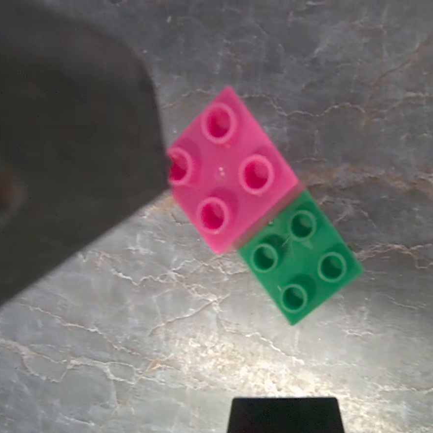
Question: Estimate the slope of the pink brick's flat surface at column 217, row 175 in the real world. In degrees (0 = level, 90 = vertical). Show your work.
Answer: Normal (right, down, forward): [-0.34, 0.02, -0.94]
Up: [-0.33, -0.02, -0.94]
Result: 2 degrees

